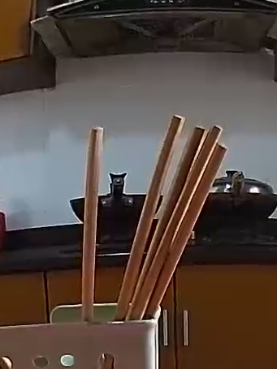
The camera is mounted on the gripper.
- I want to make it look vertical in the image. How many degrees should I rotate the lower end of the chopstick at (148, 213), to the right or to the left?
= Turn it 16° to the right.
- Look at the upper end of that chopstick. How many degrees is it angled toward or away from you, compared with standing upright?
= 15° toward me.
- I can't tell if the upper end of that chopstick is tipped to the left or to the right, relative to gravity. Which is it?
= To the right.
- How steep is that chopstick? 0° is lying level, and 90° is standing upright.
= 69°.
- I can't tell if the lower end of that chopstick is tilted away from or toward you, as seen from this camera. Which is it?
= Away from me.
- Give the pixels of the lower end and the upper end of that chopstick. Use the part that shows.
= (122, 313) and (177, 115)
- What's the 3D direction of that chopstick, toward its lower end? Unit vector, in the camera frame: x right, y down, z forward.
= [-0.24, 0.96, 0.17]
